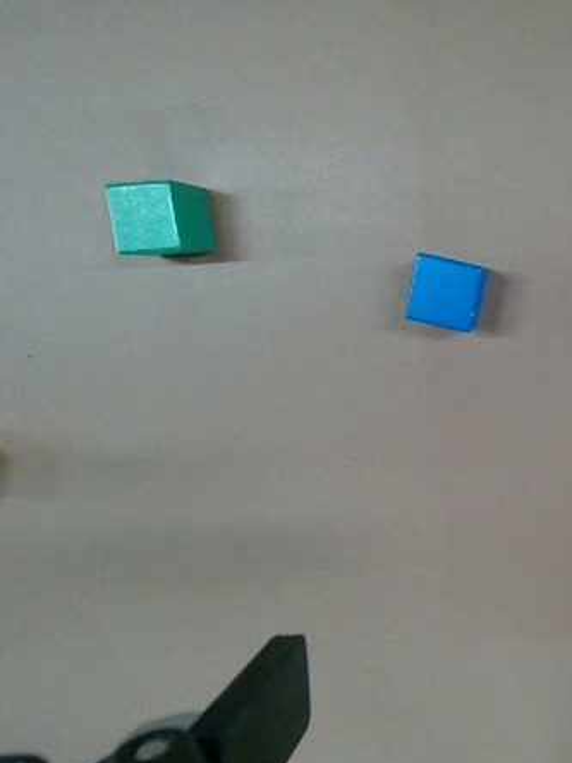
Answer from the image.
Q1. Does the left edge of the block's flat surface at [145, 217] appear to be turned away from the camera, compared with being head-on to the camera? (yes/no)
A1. yes

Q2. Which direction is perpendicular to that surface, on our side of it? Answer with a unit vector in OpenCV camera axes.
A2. x=-0.37, y=0.08, z=-0.93

